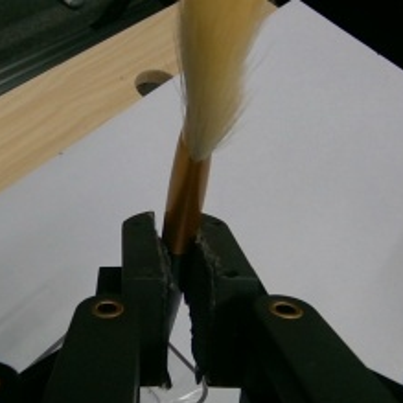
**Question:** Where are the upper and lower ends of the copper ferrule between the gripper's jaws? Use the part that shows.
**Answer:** column 195, row 137 and column 178, row 255

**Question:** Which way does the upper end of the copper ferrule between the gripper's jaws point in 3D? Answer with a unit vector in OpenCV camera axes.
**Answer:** [0.14, -0.85, -0.50]

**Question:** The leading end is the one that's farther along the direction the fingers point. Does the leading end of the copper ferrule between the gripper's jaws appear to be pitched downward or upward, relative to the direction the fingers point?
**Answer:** Down.

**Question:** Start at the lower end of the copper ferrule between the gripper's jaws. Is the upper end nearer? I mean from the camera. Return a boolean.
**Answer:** True

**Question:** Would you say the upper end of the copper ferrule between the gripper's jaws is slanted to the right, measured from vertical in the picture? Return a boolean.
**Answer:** True

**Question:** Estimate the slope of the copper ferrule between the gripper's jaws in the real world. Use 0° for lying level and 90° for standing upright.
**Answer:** 62°.

